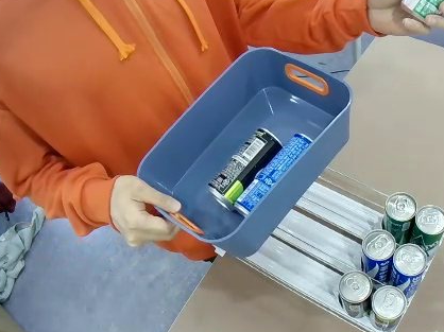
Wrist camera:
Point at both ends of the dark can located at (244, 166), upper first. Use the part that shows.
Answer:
(272, 134) and (216, 199)
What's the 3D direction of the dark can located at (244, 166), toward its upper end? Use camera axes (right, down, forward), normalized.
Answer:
[0.65, -0.75, 0.09]
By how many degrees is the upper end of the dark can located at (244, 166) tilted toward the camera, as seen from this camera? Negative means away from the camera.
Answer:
-7
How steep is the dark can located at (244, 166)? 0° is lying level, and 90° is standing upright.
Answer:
8°
